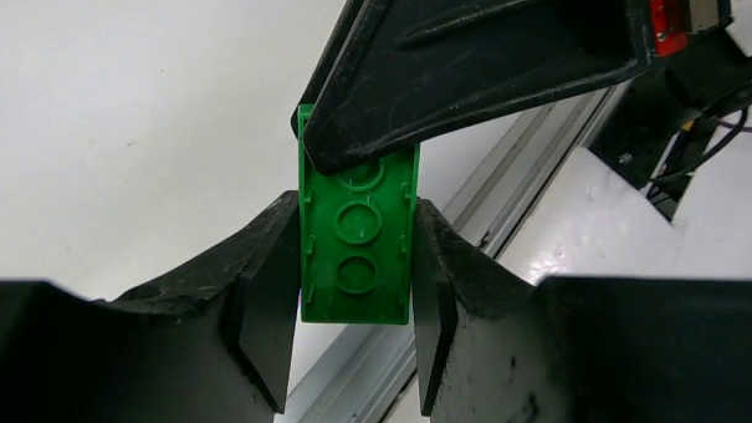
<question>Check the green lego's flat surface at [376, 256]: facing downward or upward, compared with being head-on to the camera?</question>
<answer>downward</answer>
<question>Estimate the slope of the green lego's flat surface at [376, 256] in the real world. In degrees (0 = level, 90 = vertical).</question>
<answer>41 deg</answer>
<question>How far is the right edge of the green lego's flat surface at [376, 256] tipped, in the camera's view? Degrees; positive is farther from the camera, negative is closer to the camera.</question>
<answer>4</answer>
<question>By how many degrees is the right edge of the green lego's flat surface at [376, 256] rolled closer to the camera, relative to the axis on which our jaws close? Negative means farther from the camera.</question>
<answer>-4</answer>
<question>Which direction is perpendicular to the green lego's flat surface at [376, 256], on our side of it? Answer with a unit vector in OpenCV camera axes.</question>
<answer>[0.06, 0.37, -0.93]</answer>
